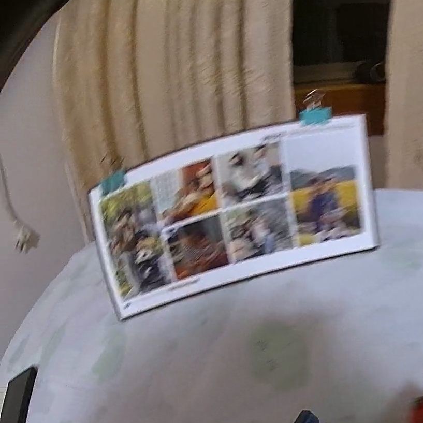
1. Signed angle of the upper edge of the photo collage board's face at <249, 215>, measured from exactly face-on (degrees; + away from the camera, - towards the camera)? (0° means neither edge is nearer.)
-4
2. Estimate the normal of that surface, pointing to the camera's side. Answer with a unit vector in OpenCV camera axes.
(-0.19, 0.05, -0.98)
